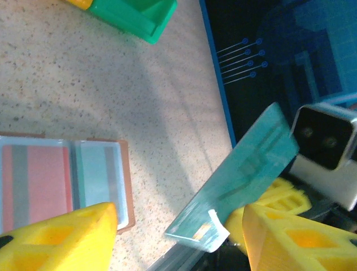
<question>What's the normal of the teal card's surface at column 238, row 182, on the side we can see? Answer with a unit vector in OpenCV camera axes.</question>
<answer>(0.49, 0.40, -0.77)</answer>
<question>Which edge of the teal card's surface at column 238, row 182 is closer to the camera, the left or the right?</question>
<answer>Left</answer>
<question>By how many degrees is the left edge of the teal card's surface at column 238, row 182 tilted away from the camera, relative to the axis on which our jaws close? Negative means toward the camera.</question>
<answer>-30</answer>
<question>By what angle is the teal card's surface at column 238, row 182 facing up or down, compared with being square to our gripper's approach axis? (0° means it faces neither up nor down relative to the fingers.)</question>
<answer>0 degrees</answer>
